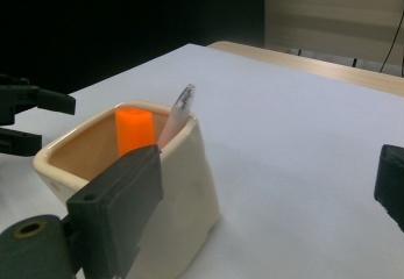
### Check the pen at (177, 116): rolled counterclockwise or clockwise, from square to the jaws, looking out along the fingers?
Clockwise.

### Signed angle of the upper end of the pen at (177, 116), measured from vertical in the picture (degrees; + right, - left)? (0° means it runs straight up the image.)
27

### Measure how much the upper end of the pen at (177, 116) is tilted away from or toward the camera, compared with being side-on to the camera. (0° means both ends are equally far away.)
24° toward the camera.

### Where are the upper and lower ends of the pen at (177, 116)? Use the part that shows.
(193, 84) and (161, 148)

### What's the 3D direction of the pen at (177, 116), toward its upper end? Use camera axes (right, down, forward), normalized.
(0.44, -0.78, -0.44)

